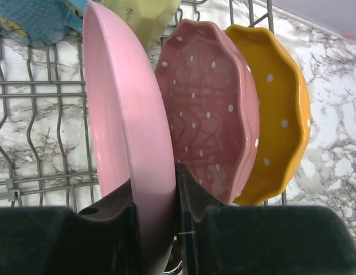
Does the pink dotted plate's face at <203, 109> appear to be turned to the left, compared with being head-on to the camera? yes
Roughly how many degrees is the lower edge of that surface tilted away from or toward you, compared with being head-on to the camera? away by 3°
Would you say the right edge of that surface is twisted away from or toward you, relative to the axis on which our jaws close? toward
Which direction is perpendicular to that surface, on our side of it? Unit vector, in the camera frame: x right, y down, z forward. [-0.92, 0.08, -0.39]
